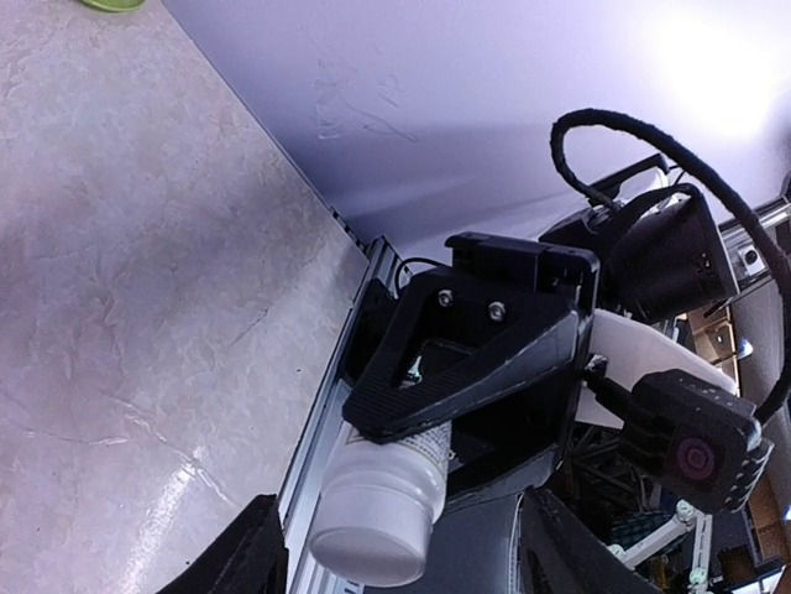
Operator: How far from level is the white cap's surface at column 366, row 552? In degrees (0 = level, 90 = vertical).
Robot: 79°
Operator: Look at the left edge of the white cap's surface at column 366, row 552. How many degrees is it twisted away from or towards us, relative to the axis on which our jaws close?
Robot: 7° away from us
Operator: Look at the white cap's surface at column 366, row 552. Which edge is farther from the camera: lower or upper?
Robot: the lower edge
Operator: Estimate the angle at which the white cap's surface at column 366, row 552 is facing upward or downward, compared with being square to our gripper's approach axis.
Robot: 7° upward
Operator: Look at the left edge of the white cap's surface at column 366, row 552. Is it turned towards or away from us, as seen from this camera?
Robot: away from us
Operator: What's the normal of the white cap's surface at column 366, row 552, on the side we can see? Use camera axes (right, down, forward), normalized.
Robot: [-0.13, 0.33, -0.94]
